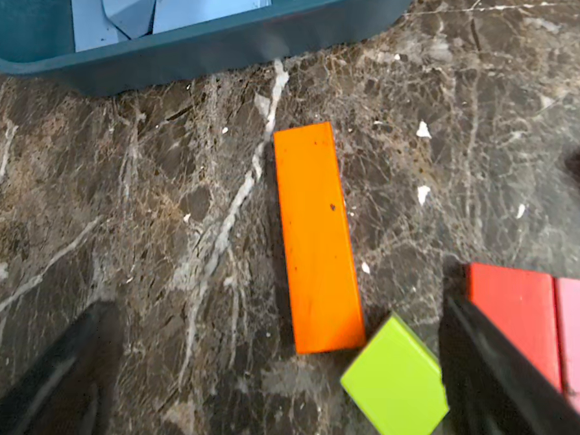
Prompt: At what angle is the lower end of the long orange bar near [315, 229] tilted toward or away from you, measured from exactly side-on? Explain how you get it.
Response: Ends: lower [328, 351]; upper [305, 125]
Axis, upper to lower (right, down, forward): x=0.08, y=0.99, z=-0.13
Result: toward me by 6 degrees

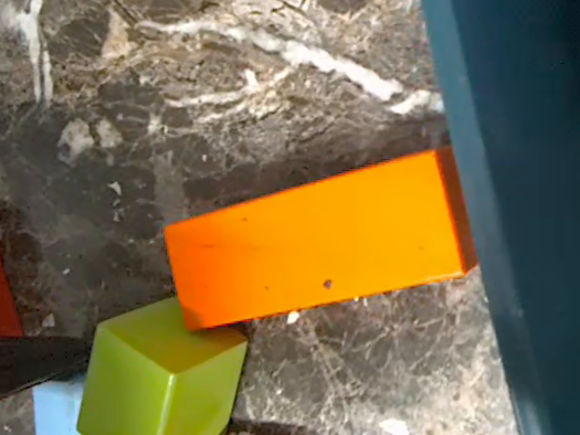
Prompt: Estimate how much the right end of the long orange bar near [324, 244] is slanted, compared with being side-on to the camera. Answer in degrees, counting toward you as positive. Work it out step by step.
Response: Ends: right [464, 207]; left [172, 284]
Axis, left to right (right, down, forward): x=0.77, y=-0.20, z=-0.60
Result: 37

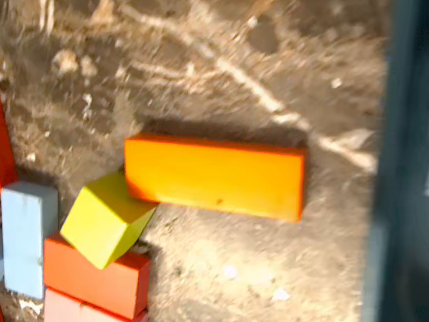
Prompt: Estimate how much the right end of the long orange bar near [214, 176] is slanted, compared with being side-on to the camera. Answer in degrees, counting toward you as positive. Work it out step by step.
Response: Ends: right [304, 187]; left [122, 166]
Axis, left to right (right, down, forward): x=0.94, y=0.09, z=-0.34
Result: 21

